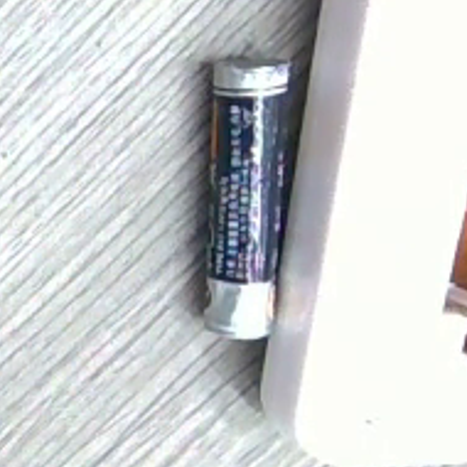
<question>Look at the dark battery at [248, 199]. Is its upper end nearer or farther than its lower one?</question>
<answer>nearer</answer>
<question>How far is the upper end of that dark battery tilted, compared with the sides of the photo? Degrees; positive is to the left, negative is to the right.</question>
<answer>-3</answer>
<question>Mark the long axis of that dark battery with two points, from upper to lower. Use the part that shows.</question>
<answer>[255, 58] and [240, 336]</answer>
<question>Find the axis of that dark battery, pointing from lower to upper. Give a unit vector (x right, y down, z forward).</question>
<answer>[0.03, -0.95, -0.31]</answer>
